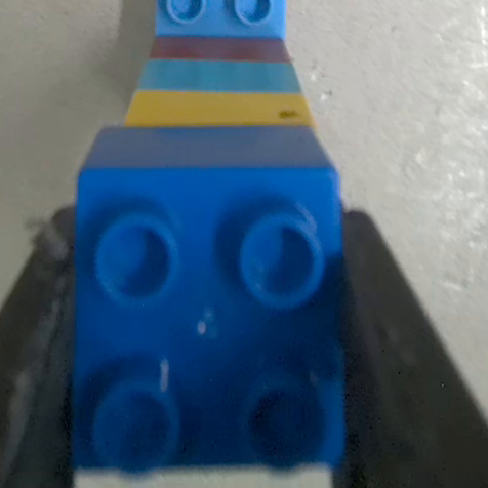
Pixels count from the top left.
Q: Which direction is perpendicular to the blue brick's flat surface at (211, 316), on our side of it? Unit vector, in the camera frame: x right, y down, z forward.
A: [0.09, 0.27, -0.96]
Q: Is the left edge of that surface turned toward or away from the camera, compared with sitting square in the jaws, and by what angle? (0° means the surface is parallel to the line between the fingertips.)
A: toward the camera by 4 deg
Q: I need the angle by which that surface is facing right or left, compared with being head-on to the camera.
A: right by 3 deg
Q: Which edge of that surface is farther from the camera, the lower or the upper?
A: the lower edge
